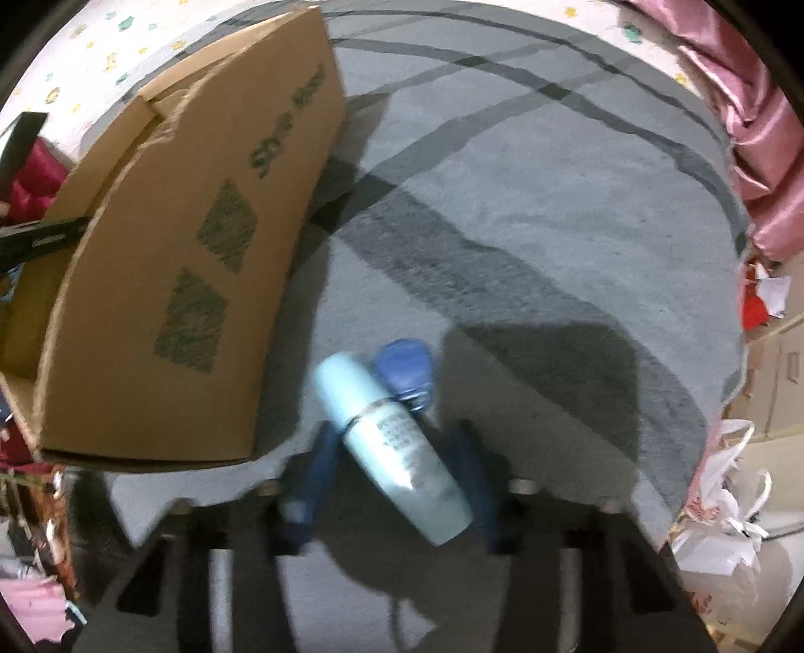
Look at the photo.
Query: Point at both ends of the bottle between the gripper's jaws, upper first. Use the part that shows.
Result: (327,358) and (457,534)
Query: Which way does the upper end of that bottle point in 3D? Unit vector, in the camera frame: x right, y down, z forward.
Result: [-0.59, -0.70, 0.40]
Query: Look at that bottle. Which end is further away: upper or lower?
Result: the upper end
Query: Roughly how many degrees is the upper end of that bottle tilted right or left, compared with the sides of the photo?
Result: 36 degrees left
